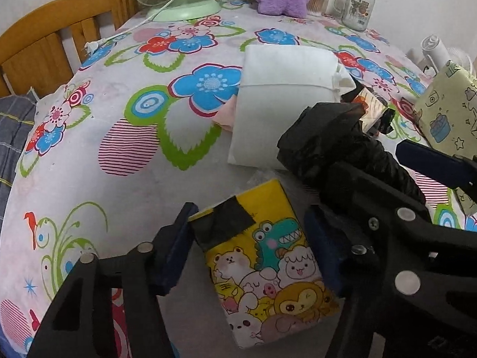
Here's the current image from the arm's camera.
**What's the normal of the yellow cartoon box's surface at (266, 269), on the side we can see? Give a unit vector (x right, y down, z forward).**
[-0.18, -0.35, -0.92]

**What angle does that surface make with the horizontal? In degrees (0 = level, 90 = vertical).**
16°.

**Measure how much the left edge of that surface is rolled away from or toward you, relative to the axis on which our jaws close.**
8° away.

